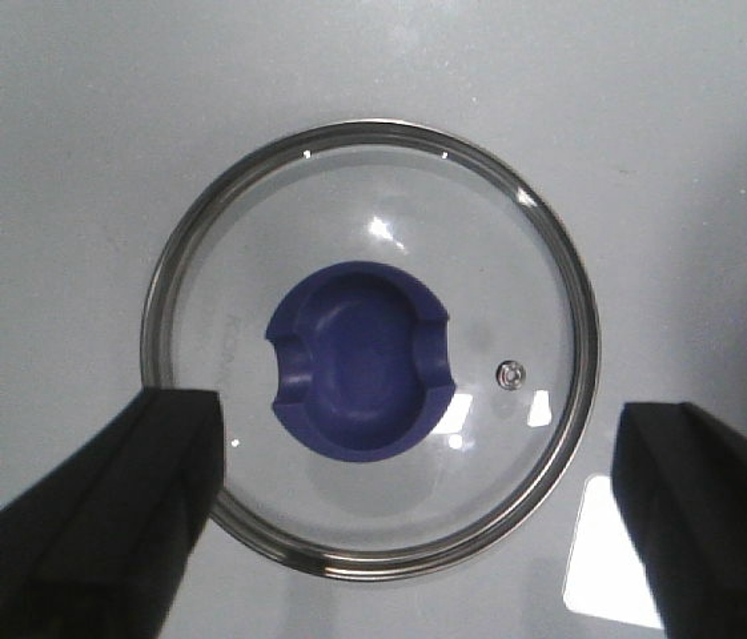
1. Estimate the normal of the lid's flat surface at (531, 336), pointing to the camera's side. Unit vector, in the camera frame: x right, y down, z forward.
(-0.08, 0.04, -1.00)
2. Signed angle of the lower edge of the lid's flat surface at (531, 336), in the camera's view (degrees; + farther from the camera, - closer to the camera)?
4
